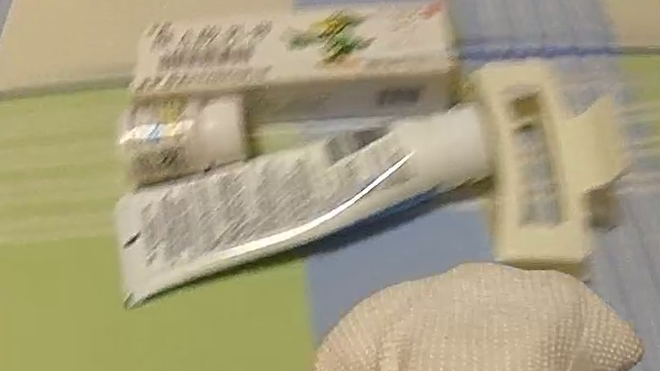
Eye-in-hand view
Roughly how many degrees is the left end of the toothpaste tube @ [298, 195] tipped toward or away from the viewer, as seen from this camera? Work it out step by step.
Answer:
Ends: left [111, 260]; right [488, 134]
Axis, right to left (right, down, forward): [-0.95, 0.31, 0.07]
Result: away by 7 degrees
